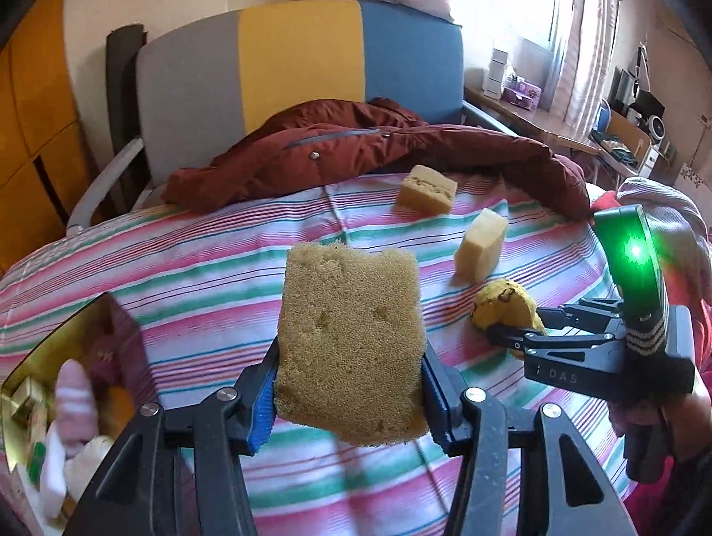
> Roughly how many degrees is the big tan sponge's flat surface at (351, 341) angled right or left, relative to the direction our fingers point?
Right by 10 deg
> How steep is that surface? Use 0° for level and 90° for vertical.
14 deg
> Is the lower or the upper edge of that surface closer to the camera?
The lower edge
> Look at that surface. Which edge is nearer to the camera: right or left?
The left edge
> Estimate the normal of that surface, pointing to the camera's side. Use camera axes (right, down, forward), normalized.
[0.16, -0.47, -0.87]
